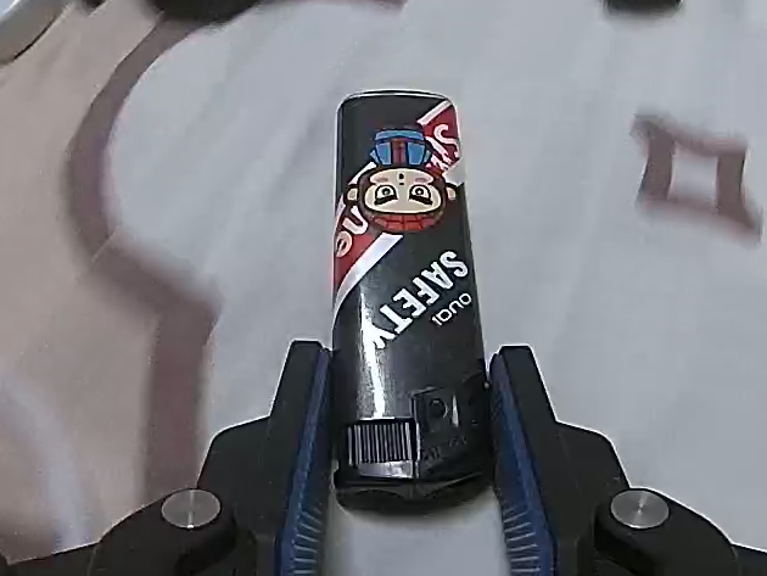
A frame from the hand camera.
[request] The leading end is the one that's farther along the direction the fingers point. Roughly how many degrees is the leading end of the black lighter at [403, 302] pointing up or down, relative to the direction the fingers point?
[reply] 36° up
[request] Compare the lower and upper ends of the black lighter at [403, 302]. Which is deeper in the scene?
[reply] Upper
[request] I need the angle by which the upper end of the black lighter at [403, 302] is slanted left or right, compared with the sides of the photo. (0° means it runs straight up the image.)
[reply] 3° left
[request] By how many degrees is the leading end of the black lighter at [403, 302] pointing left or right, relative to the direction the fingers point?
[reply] 4° left
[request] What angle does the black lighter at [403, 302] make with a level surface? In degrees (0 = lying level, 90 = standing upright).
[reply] 1°
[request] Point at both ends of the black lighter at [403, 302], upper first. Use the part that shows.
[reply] [391, 90] and [416, 512]
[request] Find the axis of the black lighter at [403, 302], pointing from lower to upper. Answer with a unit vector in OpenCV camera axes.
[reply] (-0.04, -0.86, 0.51)
